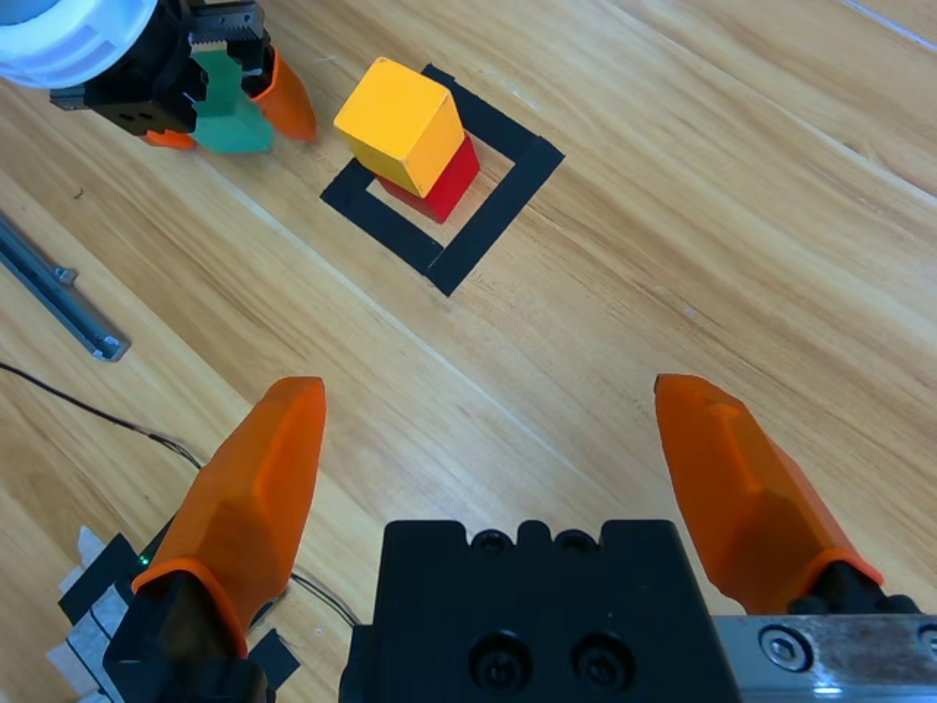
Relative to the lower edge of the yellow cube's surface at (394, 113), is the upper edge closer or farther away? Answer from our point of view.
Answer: farther away
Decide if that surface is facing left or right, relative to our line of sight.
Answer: left
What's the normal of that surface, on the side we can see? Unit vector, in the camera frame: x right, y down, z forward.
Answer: (-0.15, -0.14, -0.98)
